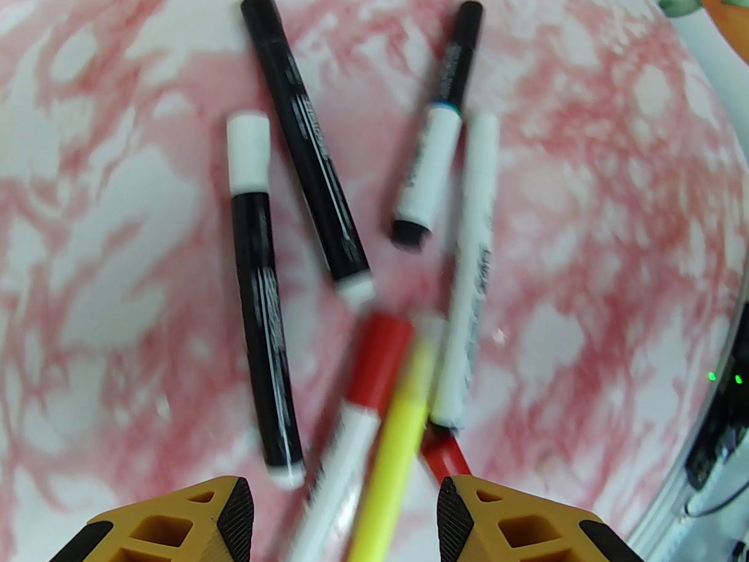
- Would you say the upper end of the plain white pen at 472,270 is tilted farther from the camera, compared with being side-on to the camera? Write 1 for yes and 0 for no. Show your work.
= Ends: upper 484,111; lower 446,428
Axis, lower to upper (right, down, forward): [0.16, -0.98, 0.11]
Result: 1
